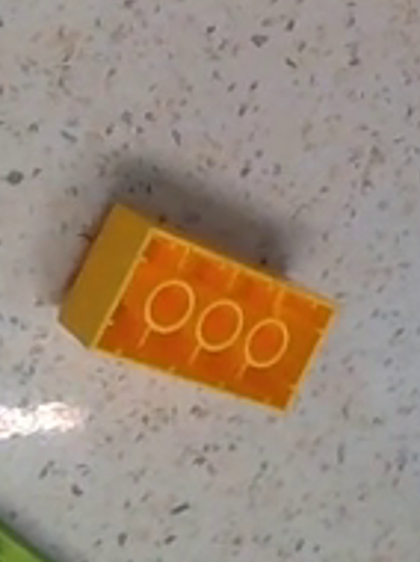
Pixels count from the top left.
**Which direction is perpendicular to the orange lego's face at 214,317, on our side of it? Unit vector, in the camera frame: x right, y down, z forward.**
[0.49, 0.36, -0.79]

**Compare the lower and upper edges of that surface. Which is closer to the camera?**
upper

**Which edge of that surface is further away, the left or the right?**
right

